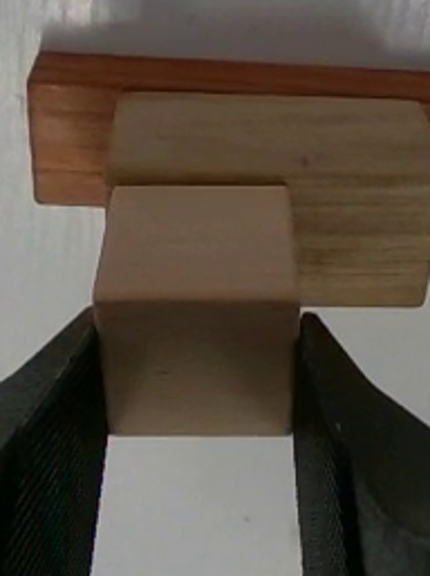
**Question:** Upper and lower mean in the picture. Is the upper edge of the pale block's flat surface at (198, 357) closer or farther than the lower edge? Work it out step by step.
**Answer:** Normal (right, down, forward): x=0.00, y=0.61, z=-0.79
Result: Closer.

